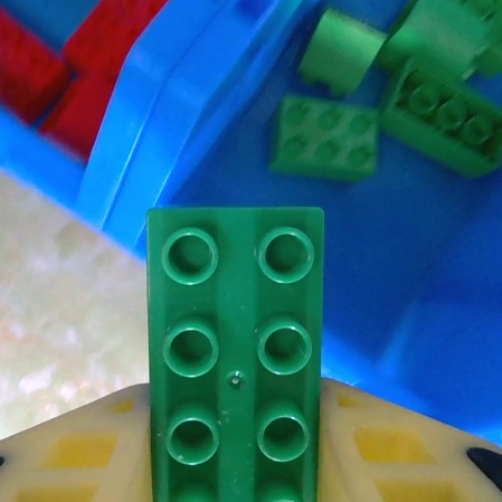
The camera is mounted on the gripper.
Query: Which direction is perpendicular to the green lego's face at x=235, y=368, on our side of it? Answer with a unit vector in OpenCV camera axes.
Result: [0.12, 0.10, -0.99]
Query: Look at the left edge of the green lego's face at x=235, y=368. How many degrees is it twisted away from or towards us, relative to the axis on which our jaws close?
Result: 4° towards us.
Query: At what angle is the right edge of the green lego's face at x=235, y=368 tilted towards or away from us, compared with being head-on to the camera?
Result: 5° away from us.
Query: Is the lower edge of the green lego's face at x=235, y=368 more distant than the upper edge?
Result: Yes.
